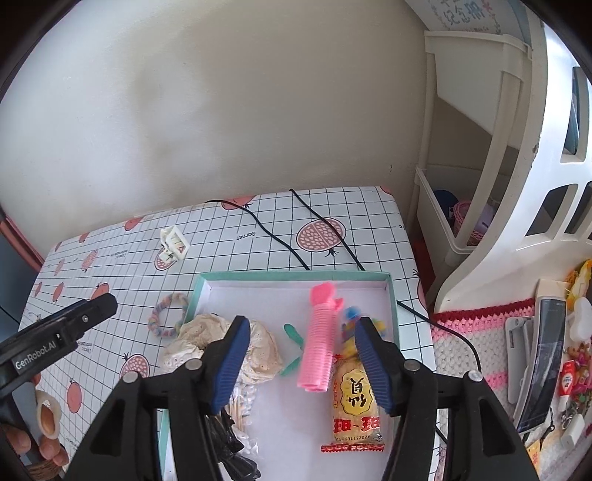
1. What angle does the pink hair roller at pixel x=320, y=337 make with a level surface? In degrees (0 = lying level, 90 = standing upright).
9°
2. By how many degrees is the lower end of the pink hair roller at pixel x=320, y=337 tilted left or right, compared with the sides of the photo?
8° left
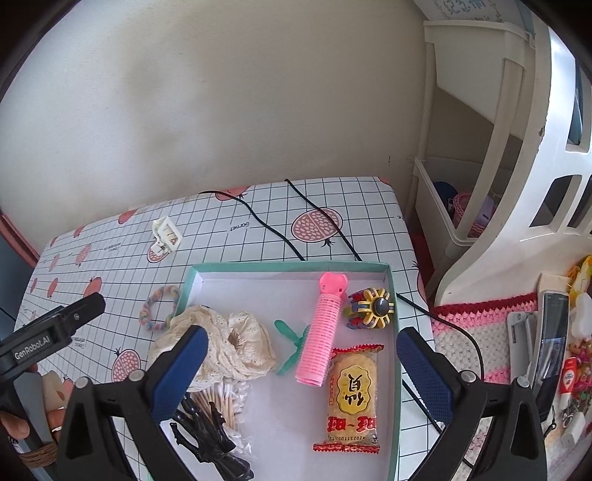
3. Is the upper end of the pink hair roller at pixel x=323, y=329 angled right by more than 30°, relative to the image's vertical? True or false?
false
